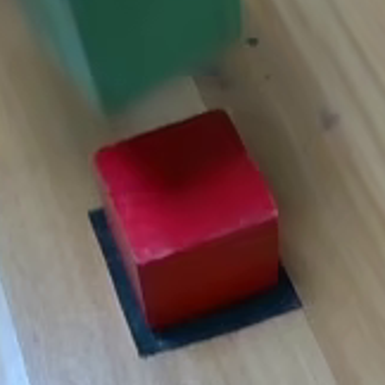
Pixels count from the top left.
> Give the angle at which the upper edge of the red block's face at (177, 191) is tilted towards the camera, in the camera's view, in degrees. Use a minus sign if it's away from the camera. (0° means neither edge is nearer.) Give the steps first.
Normal (right, down, forward): x=-0.05, y=-0.55, z=-0.83
Result: -34
